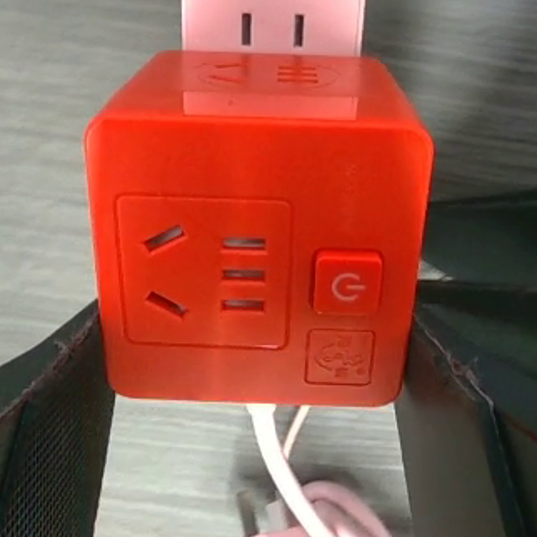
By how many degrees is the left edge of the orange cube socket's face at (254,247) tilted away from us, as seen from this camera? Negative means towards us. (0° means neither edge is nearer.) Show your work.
Normal (right, down, forward): [-0.03, 0.43, -0.90]
Result: 3
